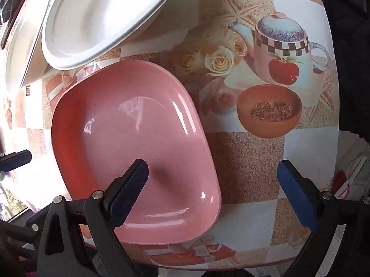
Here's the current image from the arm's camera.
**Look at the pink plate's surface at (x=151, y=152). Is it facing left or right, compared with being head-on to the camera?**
Left

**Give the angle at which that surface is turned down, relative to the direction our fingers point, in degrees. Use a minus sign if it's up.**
-12

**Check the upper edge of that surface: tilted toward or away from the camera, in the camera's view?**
Toward the camera

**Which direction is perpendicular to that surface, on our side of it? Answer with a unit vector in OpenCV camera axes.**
x=-0.15, y=0.19, z=-0.97

